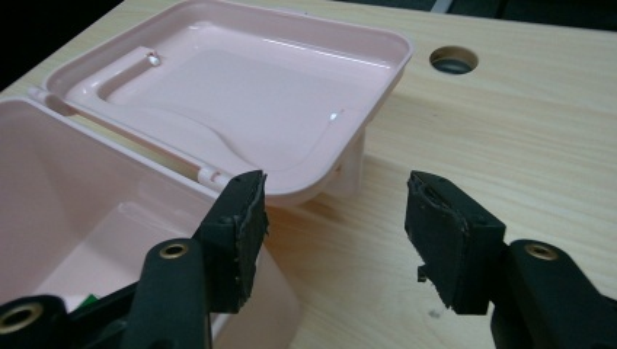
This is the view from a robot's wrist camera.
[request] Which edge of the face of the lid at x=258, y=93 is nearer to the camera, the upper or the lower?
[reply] lower
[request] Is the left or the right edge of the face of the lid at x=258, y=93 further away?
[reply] left
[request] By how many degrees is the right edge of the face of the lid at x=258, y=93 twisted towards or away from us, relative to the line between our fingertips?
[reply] towards by 7°
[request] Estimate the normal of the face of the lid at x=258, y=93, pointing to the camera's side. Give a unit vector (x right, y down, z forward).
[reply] [-0.10, -0.58, -0.81]
